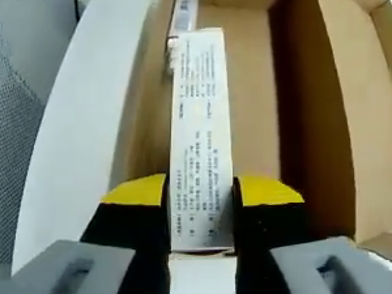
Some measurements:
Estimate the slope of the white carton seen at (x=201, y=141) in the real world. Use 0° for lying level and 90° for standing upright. 2°
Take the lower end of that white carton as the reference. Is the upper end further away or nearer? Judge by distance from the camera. further away
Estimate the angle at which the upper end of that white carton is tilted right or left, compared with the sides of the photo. 0°
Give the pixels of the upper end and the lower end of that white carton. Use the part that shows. (x=200, y=29) and (x=201, y=252)
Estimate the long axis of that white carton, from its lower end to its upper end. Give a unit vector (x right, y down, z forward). x=0.00, y=-0.97, z=0.25
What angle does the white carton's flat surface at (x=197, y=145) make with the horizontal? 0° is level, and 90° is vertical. 3°
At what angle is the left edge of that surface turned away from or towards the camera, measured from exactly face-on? 1° away from the camera
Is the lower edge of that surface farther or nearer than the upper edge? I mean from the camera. nearer
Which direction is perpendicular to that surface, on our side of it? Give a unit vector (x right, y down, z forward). x=-0.02, y=-0.25, z=-0.97
